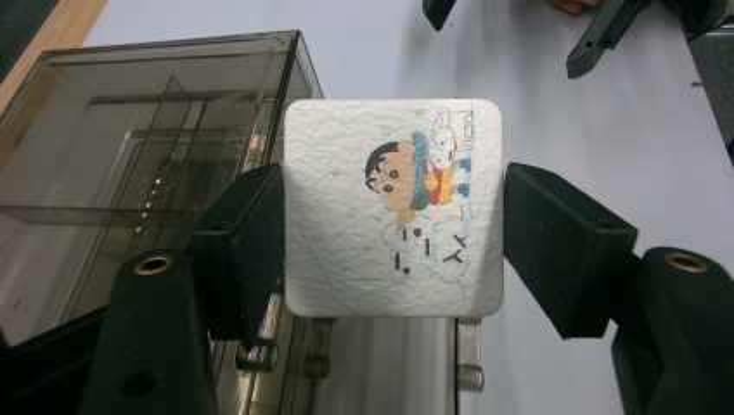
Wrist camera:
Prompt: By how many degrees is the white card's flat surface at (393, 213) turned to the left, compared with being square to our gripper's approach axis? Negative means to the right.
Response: 3

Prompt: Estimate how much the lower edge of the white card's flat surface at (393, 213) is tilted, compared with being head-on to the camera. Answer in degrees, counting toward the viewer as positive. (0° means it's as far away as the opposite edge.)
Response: -1

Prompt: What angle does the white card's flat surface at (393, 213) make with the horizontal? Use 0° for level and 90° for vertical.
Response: 27 degrees

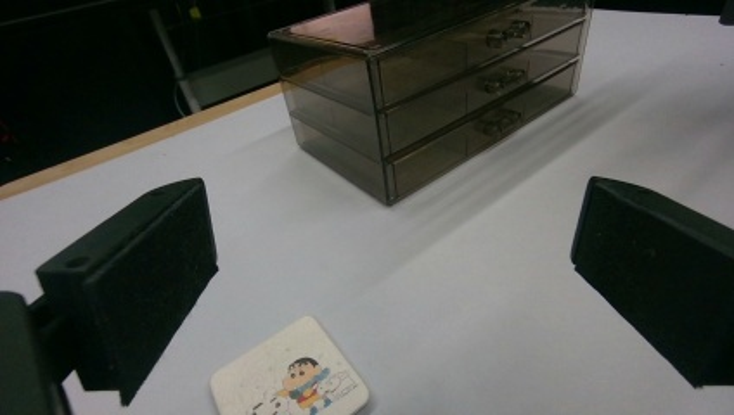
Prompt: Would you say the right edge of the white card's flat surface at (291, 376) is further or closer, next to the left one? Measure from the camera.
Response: closer

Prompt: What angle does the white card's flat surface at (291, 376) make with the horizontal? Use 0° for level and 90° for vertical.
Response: 1 degree

